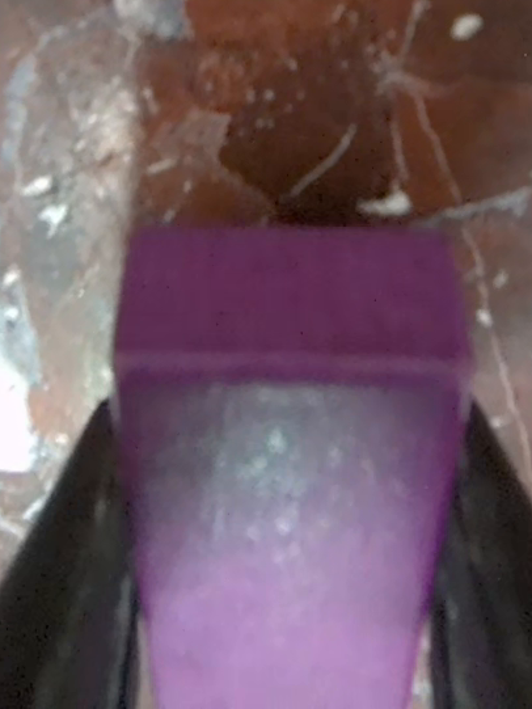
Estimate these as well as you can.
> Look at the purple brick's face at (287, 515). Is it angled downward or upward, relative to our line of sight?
downward
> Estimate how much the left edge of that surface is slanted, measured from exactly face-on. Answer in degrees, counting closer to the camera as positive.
-3
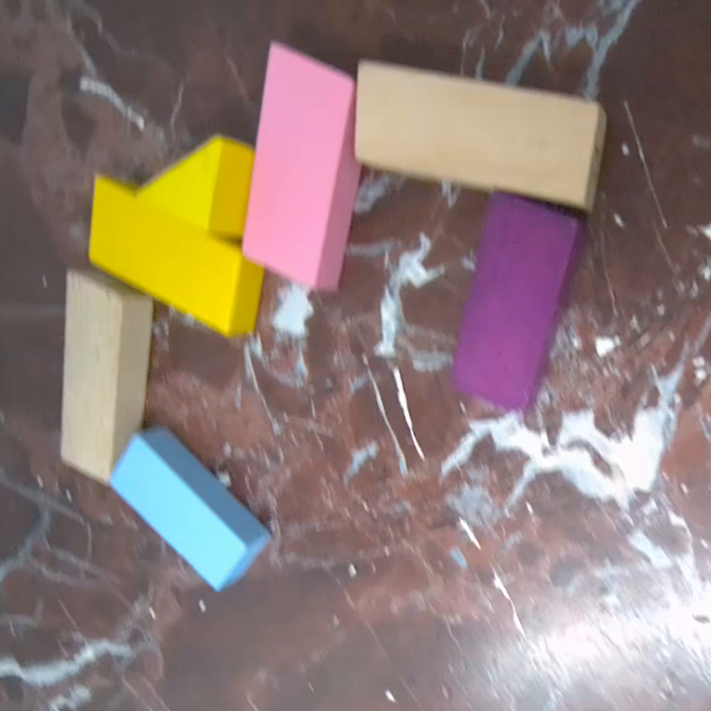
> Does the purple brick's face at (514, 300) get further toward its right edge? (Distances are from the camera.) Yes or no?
no
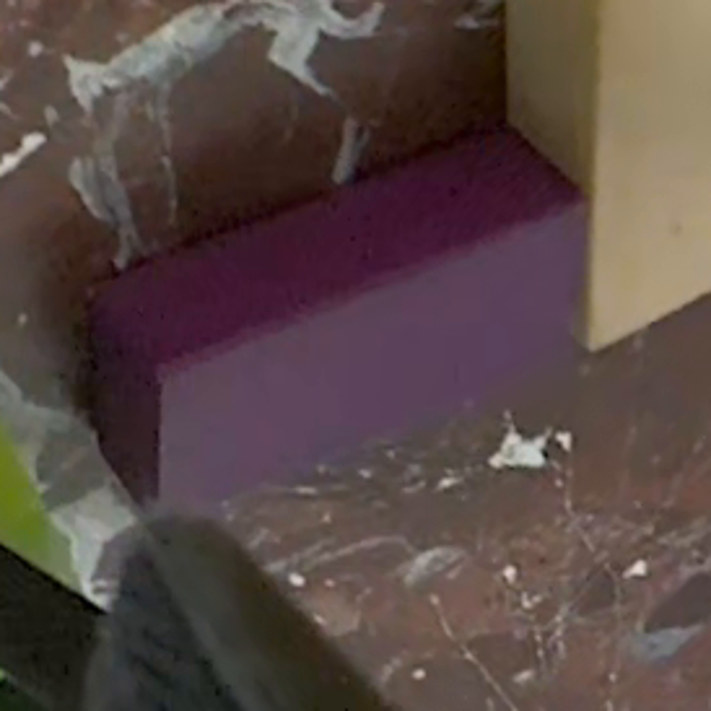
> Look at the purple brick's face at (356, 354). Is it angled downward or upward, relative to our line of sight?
downward
